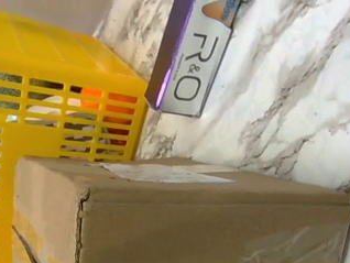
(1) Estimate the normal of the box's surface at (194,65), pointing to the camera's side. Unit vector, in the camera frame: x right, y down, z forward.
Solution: x=0.39, y=0.45, z=-0.80
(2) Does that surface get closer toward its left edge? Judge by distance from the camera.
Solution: yep
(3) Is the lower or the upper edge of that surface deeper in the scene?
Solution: the lower edge
